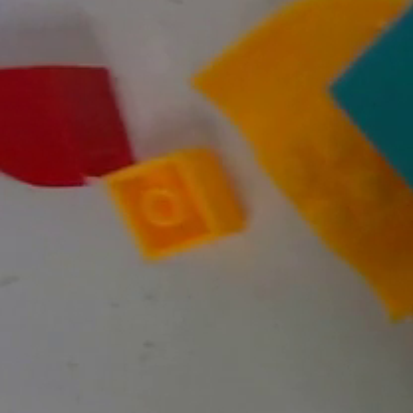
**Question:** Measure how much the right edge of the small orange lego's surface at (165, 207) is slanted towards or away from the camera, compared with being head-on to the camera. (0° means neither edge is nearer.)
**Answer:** 30° towards the camera

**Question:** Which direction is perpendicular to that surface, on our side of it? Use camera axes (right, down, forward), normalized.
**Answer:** (-0.46, 0.19, -0.87)

